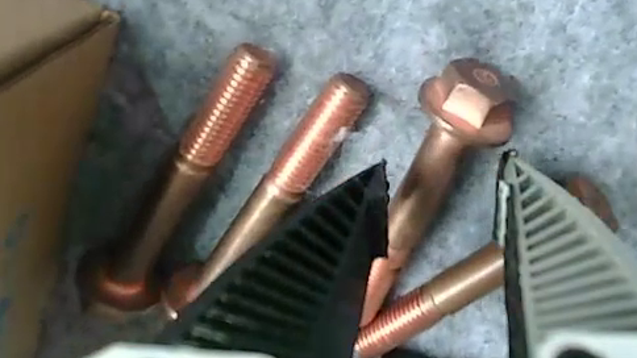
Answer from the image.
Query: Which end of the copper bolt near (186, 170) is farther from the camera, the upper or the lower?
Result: Lower.
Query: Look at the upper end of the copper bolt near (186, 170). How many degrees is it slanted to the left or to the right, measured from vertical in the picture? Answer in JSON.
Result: {"direction": "right", "degrees": 32}
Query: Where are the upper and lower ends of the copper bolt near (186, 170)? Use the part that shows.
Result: (262, 48) and (99, 311)
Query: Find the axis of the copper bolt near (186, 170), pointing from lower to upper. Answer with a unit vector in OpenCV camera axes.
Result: (0.50, -0.71, -0.50)
